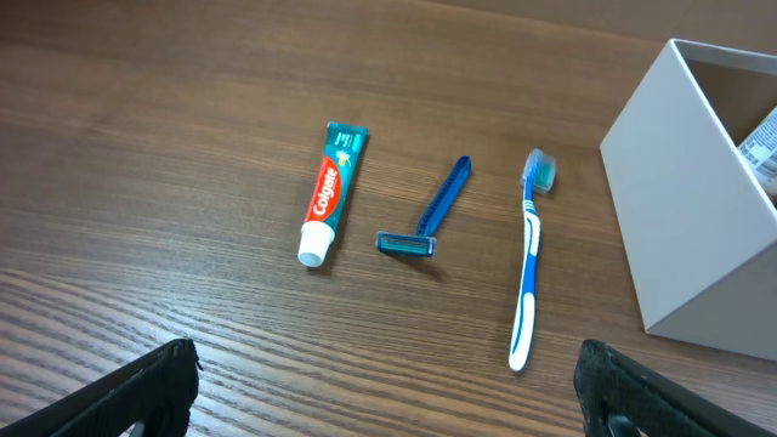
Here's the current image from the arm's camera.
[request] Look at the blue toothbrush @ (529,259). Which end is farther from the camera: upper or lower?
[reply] Upper
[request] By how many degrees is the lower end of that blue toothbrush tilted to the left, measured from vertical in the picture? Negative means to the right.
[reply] 4
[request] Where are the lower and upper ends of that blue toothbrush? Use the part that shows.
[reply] (519,372) and (537,149)
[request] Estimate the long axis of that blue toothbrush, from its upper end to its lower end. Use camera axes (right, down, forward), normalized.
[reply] [-0.29, 0.71, -0.64]
